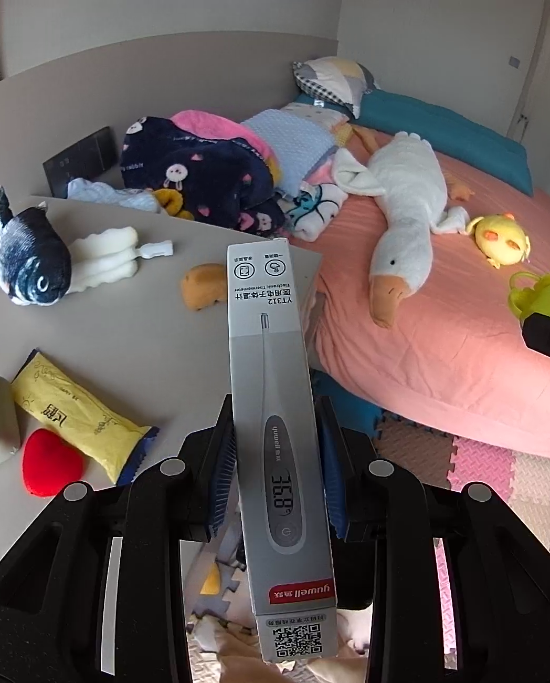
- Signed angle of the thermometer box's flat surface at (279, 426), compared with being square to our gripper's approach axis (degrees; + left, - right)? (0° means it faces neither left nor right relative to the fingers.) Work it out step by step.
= Normal (right, down, forward): x=-0.02, y=-0.41, z=-0.91
Fingers: x=0.00, y=-0.28, z=0.96
Result: 2
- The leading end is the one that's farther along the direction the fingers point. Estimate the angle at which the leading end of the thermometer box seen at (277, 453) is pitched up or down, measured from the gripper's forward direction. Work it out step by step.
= Ends: upper (259, 240); lower (298, 660)
Axis, lower to upper (right, down, forward): x=-0.09, y=-0.91, z=0.42
Fingers: x=0.00, y=-0.28, z=0.96
Result: 49° up.
